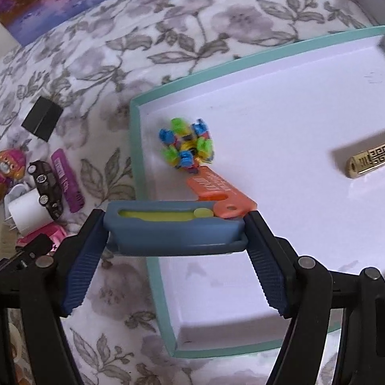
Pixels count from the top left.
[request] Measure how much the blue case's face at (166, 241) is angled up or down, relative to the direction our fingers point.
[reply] Down by 2°
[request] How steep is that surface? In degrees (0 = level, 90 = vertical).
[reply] 41°
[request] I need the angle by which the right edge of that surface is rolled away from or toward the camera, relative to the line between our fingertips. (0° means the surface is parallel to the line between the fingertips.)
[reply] Toward the camera by 2°
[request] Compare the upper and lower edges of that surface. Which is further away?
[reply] The lower edge
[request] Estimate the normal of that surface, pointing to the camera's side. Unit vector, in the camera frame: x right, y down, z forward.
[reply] x=0.05, y=0.45, z=-0.89
